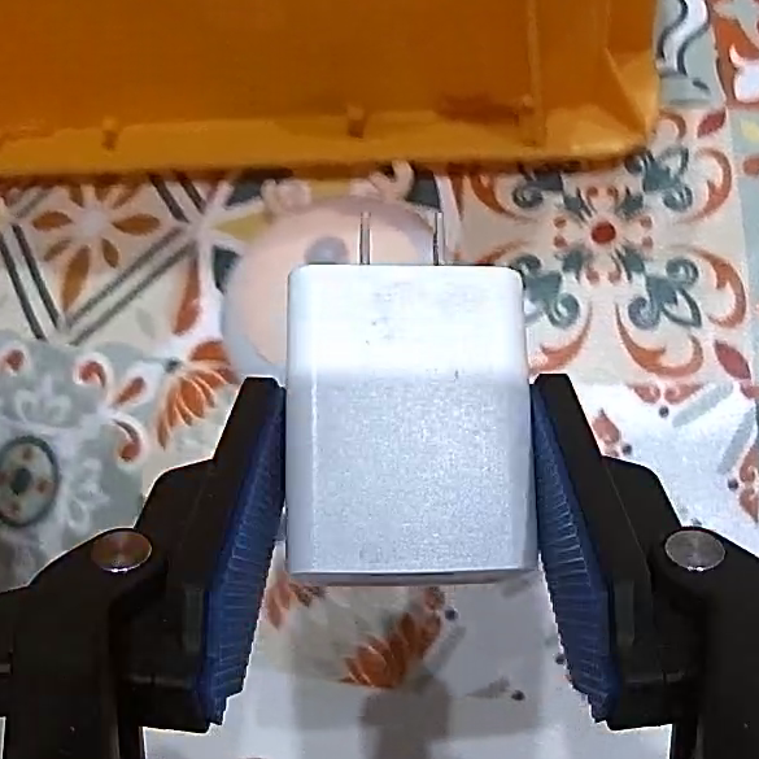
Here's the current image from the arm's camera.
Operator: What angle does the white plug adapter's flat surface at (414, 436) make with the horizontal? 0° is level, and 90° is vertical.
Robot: 17°
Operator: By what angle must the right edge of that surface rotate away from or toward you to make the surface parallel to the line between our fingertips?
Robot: turn it toward me by 1°
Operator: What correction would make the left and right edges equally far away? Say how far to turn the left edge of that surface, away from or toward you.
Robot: turn it away from me by 2°
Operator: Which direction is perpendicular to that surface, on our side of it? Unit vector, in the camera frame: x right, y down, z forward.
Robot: [-0.01, -0.10, -1.00]
